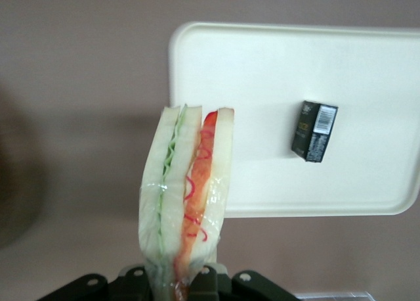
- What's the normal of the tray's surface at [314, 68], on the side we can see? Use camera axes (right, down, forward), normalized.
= [0.05, 0.26, -0.96]
